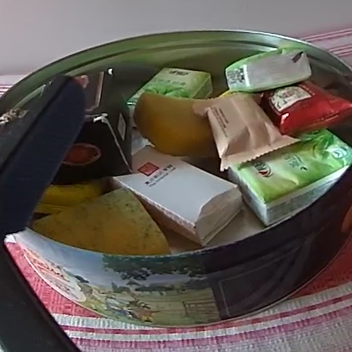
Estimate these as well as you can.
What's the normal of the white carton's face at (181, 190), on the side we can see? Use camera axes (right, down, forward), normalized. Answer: (-0.15, -0.74, -0.66)
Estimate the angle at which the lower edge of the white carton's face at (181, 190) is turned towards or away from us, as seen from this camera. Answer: 46° towards us.
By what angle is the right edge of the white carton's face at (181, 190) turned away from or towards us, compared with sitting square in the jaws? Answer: 4° towards us.
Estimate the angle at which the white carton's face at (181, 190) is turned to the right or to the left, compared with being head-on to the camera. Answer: 12° to the left.
